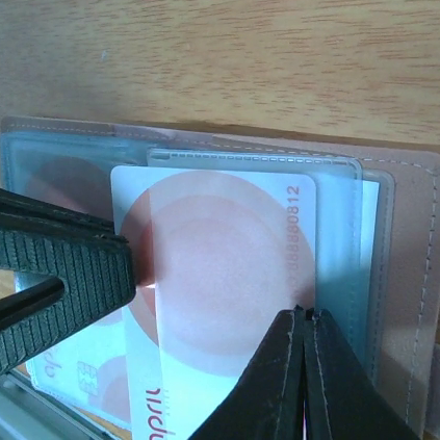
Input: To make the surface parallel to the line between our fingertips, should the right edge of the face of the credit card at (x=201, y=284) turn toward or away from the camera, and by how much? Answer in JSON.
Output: {"turn": "away", "degrees": 19}
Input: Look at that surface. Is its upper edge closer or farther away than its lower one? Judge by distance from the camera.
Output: closer
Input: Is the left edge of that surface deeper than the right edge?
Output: yes
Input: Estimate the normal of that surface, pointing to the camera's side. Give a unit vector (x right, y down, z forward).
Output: [-0.50, 0.24, -0.83]
